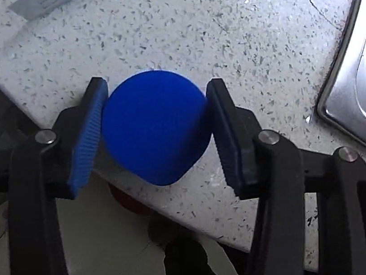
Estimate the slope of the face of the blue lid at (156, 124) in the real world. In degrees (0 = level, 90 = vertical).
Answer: 7 degrees
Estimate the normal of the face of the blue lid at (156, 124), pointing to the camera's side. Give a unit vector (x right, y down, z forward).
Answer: x=0.12, y=0.02, z=-0.99
